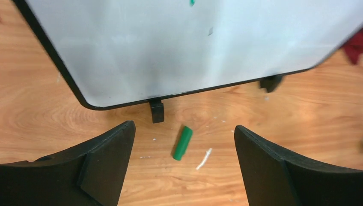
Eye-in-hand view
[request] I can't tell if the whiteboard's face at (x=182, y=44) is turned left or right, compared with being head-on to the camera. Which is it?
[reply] right
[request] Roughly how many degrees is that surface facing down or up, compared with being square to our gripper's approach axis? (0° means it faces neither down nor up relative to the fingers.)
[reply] 12 degrees down
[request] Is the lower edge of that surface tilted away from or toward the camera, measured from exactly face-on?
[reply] away
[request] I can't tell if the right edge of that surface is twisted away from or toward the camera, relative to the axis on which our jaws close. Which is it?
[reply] away
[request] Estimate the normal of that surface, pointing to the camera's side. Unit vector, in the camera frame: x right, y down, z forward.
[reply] x=0.29, y=0.84, z=-0.46
